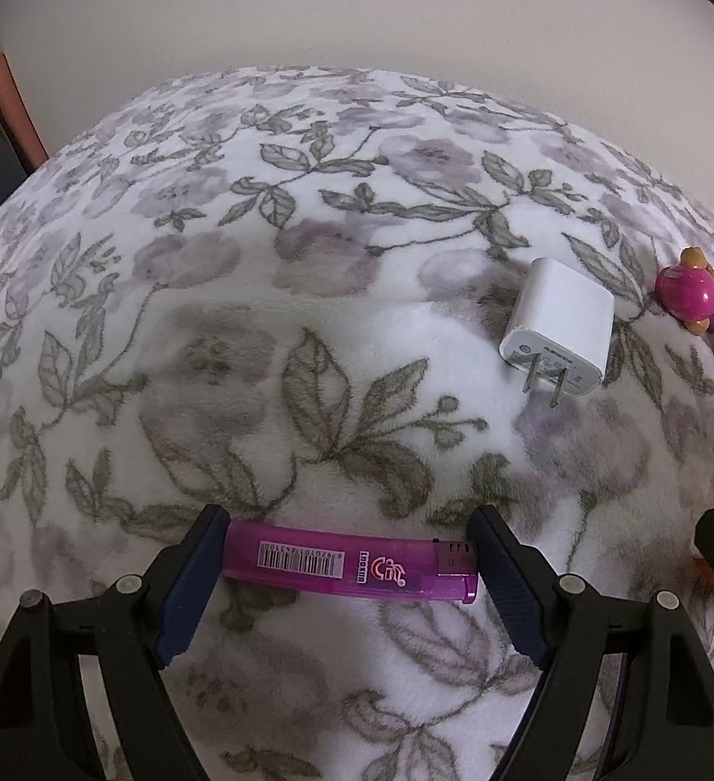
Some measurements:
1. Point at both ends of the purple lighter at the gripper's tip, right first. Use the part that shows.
column 480, row 576 and column 222, row 545
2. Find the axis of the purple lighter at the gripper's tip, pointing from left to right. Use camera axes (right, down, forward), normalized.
(0.99, 0.07, -0.11)
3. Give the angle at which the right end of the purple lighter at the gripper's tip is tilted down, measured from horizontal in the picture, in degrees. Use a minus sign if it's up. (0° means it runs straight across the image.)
7
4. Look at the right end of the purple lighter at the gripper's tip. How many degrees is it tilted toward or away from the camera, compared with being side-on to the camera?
5 degrees toward.
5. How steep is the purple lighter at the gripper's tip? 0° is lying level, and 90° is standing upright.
3 degrees.
